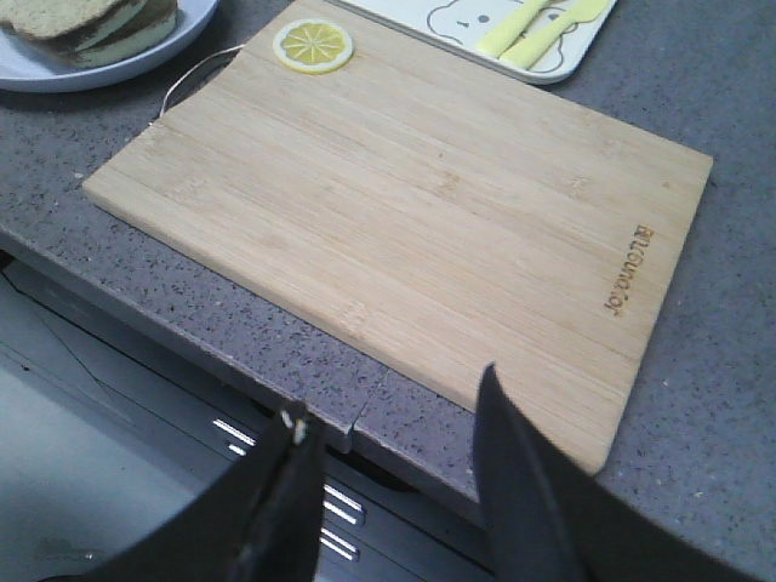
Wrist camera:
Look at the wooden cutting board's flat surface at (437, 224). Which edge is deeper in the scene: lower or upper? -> Upper.
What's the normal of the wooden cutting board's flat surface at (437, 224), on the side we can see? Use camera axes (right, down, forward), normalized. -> x=0.06, y=-0.51, z=-0.86
